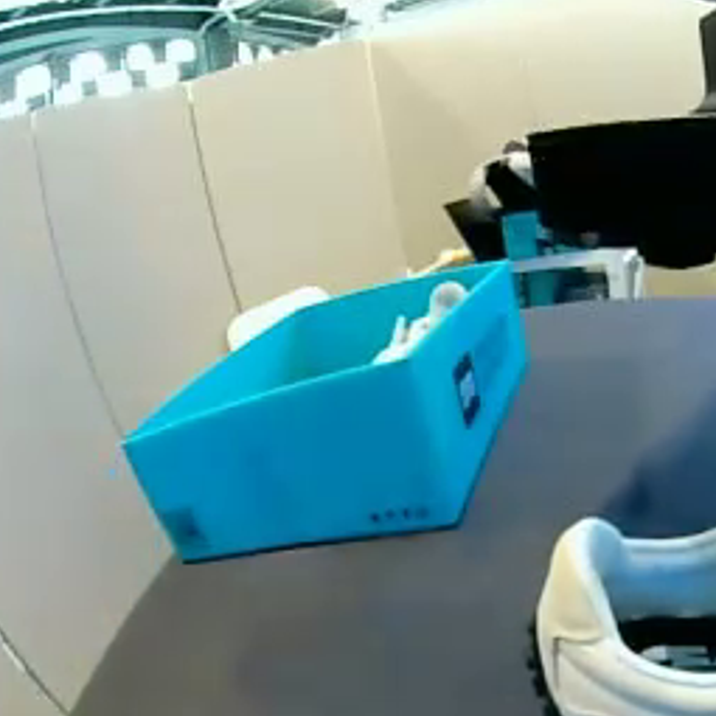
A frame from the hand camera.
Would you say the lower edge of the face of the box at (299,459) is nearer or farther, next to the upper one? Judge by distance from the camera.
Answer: farther
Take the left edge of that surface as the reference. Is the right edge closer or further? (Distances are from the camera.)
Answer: closer
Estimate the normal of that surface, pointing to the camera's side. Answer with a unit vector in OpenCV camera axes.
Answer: [-0.36, 0.36, -0.86]
